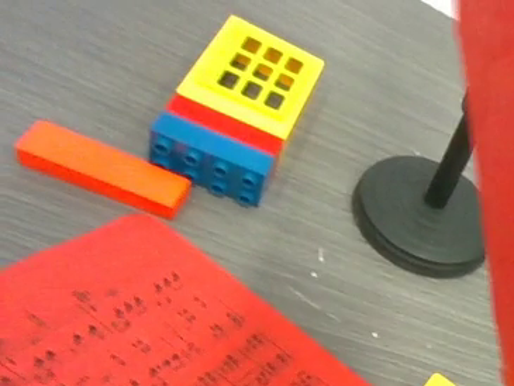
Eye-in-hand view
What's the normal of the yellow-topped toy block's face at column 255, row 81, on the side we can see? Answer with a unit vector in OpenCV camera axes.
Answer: [0.14, -0.66, -0.74]
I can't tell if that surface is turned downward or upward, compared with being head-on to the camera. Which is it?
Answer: Upward.
